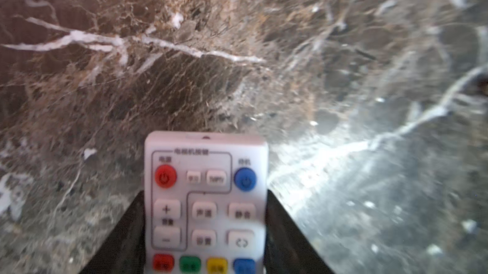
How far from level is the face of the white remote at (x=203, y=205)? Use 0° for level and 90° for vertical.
4 deg.
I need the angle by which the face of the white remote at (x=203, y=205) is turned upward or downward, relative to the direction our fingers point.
Upward by 29 deg.
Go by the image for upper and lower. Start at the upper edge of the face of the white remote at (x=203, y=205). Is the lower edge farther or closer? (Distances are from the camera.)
Farther.
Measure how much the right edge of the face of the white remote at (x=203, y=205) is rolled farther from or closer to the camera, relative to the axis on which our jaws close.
Closer to the camera by 1 deg.
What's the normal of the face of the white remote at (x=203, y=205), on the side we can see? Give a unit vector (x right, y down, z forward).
(0.18, 0.20, -0.96)
